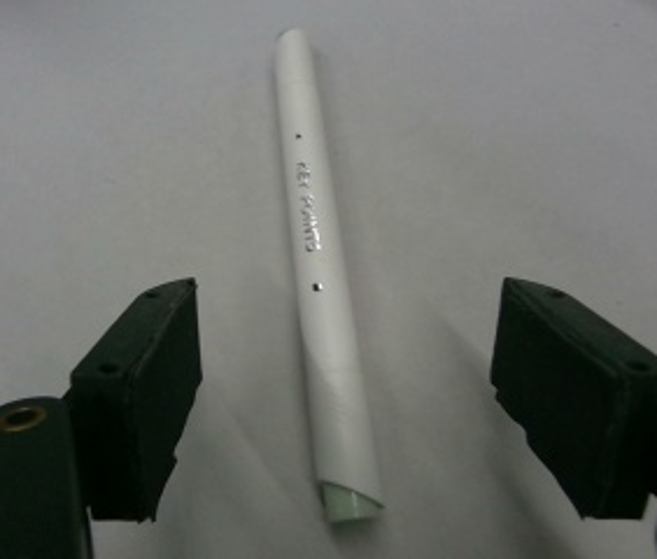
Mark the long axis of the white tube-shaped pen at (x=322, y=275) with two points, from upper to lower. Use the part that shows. (x=290, y=29) and (x=353, y=519)
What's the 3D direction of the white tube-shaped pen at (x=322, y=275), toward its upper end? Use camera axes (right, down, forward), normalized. x=-0.11, y=-0.86, z=0.50
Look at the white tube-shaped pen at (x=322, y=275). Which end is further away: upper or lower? Upper.
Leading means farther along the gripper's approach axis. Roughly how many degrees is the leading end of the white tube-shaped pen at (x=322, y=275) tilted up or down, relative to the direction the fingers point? 42 degrees up.
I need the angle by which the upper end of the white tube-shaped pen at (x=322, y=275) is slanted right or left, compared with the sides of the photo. 7 degrees left.
